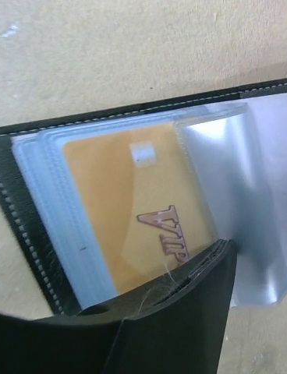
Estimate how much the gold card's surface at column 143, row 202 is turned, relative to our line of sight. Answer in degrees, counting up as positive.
-15
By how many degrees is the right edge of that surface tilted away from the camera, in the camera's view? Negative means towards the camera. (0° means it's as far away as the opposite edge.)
-2
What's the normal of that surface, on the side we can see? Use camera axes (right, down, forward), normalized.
(-0.04, 0.22, -0.97)
